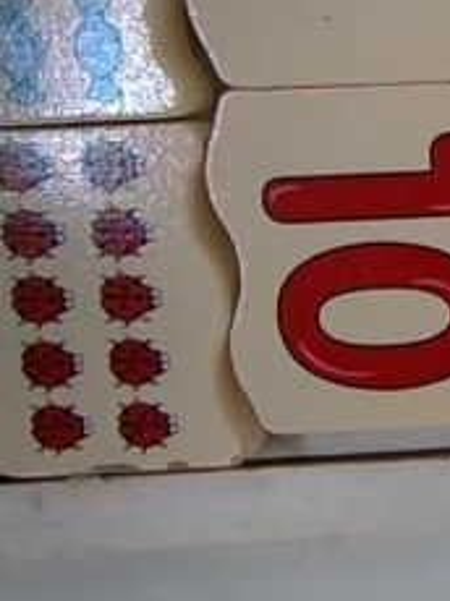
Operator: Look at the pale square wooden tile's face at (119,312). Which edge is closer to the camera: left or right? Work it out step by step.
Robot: Normal (right, down, forward): [-0.47, 0.27, -0.84]
Result: the right edge
